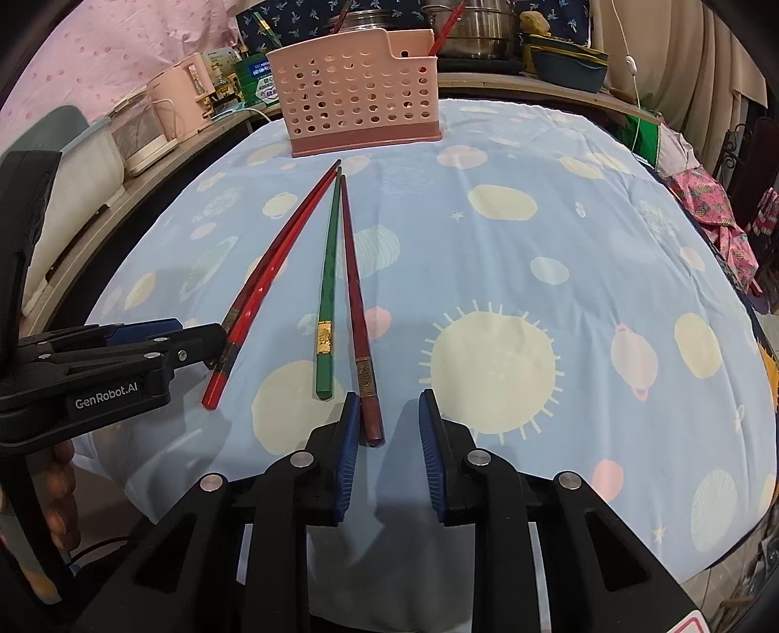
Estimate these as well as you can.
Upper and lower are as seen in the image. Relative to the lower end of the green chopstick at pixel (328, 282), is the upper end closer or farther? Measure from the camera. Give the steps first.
Ends: upper (340, 166); lower (323, 400)
Axis, lower to upper (right, down, forward): [-0.09, -0.77, 0.63]
Result: farther

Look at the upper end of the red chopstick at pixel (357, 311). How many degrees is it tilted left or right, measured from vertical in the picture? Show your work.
Ends: upper (343, 176); lower (376, 446)
Result: left by 7°

